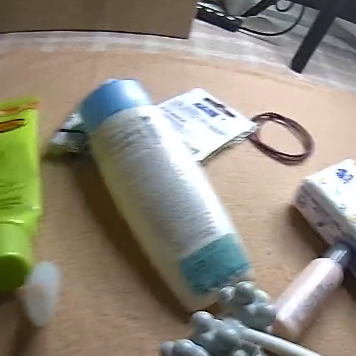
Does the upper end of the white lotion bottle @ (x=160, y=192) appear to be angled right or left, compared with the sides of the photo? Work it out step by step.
Ends: upper (x=100, y=85); lower (x=223, y=300)
Result: left
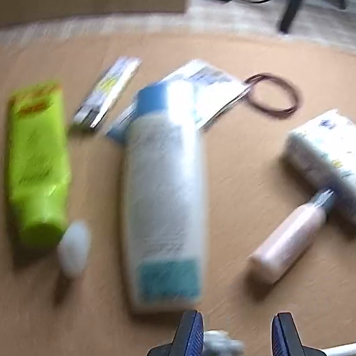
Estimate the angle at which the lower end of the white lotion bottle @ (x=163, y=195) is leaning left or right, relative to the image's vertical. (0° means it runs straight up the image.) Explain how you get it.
Ends: lower (x=167, y=311); upper (x=165, y=80)
Result: 0 degrees
